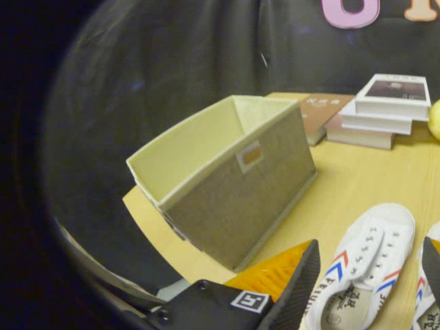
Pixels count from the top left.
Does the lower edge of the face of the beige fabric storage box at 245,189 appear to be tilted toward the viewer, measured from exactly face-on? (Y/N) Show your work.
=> Normal (right, down, forward): [0.53, 0.22, -0.82]
Result: N
